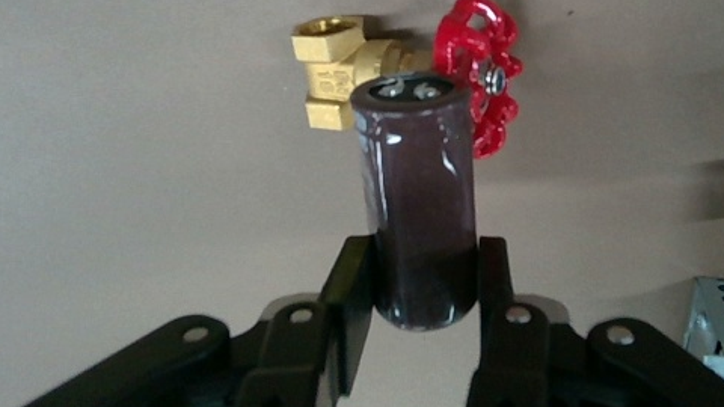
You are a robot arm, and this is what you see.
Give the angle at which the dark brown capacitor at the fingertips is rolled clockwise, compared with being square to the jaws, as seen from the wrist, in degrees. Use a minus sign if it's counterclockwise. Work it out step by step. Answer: Ends: lower column 435, row 329; upper column 405, row 72
Axis, upper to lower (right, down, forward): (0.14, 0.88, 0.45)
Fingers: (0.16, -0.30, 0.94)
Result: -4
